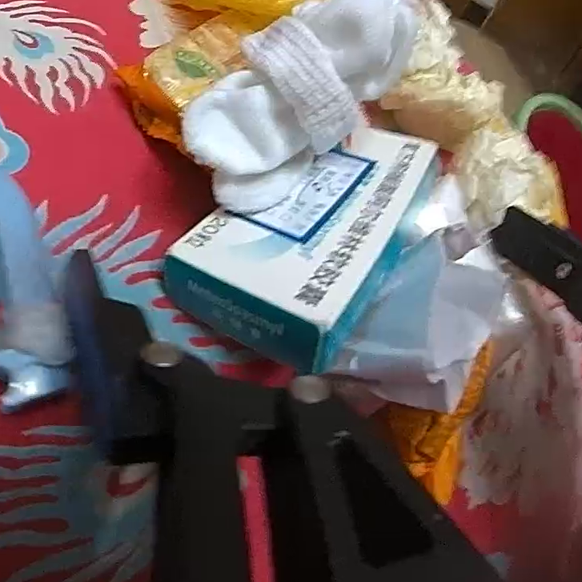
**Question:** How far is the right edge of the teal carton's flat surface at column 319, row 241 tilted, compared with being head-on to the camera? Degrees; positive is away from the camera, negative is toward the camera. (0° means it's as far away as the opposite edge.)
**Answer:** 5

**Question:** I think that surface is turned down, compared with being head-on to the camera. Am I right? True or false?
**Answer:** false

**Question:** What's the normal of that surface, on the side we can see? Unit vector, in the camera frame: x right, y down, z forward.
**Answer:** (0.05, -0.71, -0.70)

